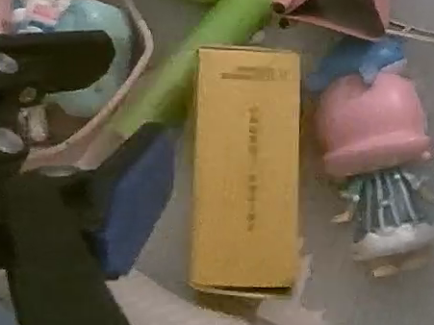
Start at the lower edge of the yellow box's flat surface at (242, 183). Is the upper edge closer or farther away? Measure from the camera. Farther away.
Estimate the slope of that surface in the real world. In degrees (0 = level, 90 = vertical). 18 degrees.
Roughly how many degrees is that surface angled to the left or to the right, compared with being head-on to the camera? Right by 7 degrees.
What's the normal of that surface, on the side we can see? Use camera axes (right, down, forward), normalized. [0.09, -0.17, -0.98]
